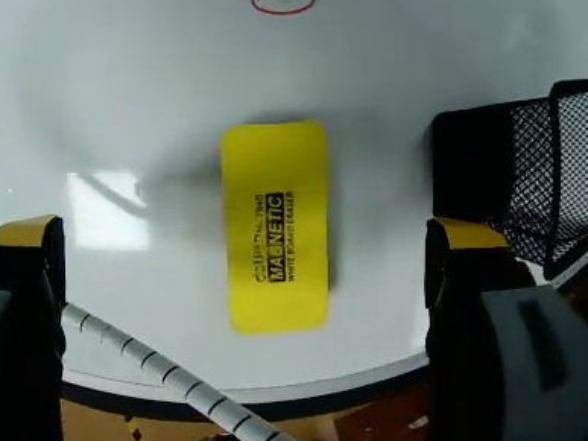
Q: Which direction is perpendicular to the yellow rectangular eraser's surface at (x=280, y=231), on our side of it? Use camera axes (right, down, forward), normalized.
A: (0.14, 0.25, -0.96)
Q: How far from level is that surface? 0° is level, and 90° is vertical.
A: 1 deg
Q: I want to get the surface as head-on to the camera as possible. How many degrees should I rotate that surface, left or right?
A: turn it 6 deg left
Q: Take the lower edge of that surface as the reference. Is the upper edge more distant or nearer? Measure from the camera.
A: nearer
